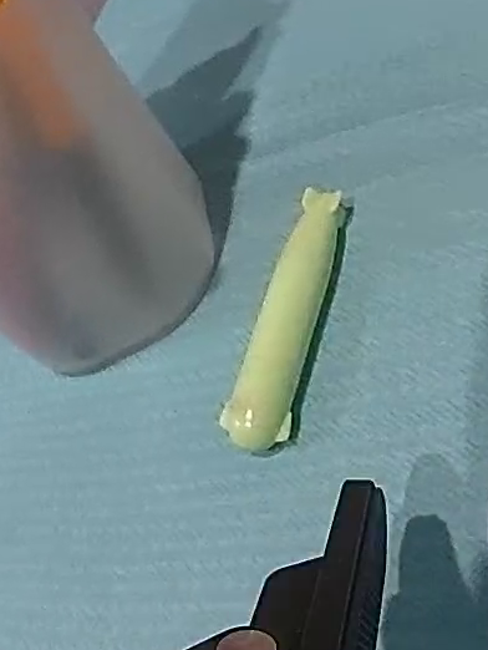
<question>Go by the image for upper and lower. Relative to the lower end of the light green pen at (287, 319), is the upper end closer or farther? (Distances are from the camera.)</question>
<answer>Farther</answer>
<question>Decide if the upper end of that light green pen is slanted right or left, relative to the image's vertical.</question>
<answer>Right</answer>
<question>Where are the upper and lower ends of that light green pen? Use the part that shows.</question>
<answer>(330, 189) and (247, 450)</answer>
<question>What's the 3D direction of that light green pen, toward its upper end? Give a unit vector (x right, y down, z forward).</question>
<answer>[0.30, -0.87, 0.38]</answer>
